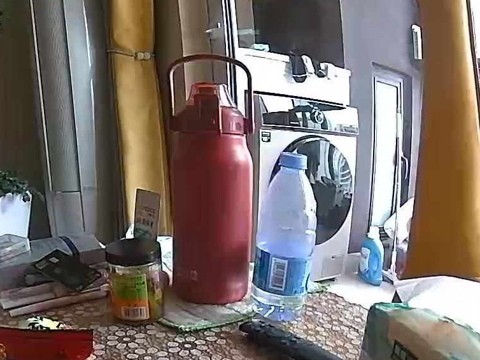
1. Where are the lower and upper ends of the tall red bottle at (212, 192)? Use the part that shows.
(212, 304) and (206, 82)
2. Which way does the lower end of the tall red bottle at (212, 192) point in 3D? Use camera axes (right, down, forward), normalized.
x=-0.01, y=1.00, z=0.06
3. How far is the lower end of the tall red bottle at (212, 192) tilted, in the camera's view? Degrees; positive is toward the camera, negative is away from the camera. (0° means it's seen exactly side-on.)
-5
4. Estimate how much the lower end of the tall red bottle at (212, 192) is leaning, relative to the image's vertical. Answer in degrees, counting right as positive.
1
